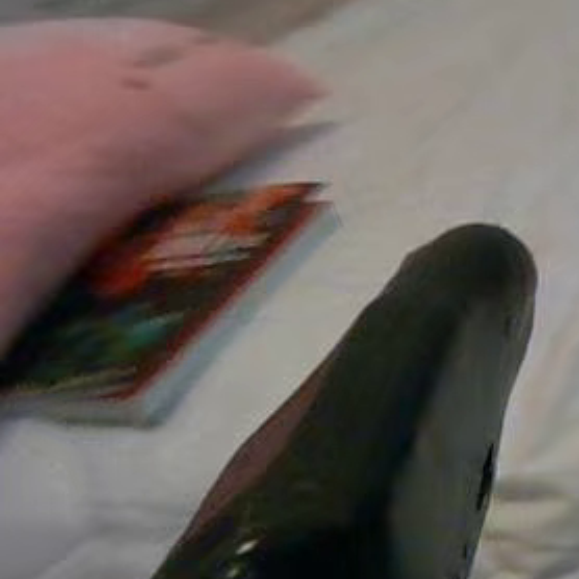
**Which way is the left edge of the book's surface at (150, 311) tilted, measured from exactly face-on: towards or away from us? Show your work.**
Normal (right, down, forward): x=-0.28, y=-0.82, z=-0.51
Result: Away.

